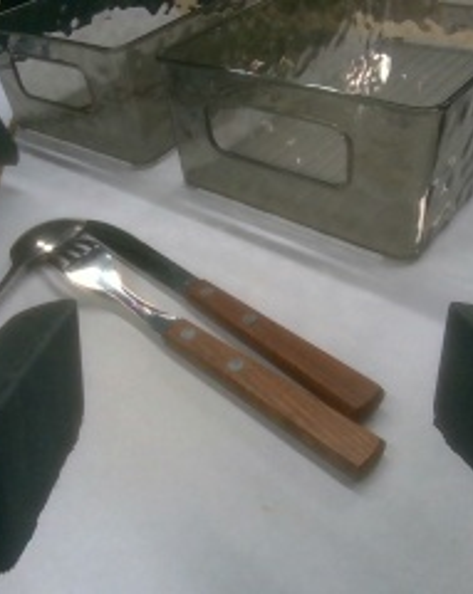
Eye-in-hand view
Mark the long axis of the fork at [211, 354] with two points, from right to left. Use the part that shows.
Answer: [374, 465] and [56, 248]
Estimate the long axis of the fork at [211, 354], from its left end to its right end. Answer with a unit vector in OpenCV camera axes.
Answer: [0.71, 0.40, -0.58]
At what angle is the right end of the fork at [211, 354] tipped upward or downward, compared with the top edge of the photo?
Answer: 34 degrees downward
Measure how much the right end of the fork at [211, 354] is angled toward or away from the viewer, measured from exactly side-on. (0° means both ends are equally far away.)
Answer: 39 degrees toward the viewer
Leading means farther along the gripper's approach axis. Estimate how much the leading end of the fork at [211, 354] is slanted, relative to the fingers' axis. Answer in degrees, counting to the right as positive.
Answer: -44
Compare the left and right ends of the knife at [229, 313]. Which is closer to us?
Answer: the right end
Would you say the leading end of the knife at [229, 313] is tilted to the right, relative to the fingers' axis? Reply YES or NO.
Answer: NO
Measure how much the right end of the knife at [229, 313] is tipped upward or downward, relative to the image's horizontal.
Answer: 33 degrees downward
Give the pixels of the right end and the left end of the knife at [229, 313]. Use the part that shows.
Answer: [375, 409] and [88, 219]
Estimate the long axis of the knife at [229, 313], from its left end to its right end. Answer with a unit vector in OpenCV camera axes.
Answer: [0.68, 0.42, -0.60]
